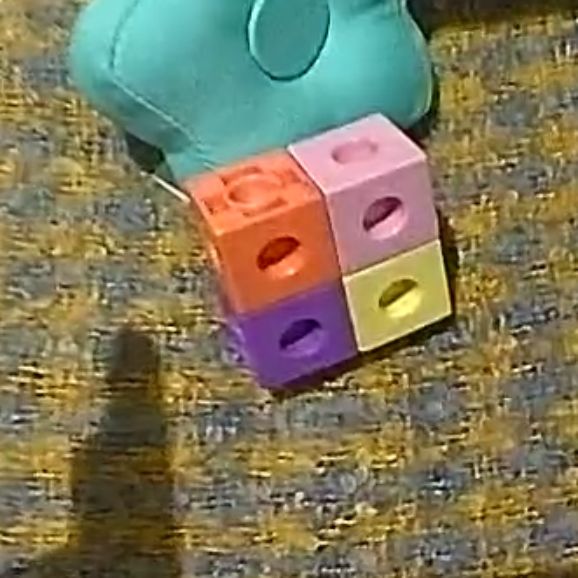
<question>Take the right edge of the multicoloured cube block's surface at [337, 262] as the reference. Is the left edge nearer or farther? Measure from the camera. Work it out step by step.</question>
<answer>Normal (right, down, forward): (0.34, 0.50, -0.80)
Result: nearer</answer>
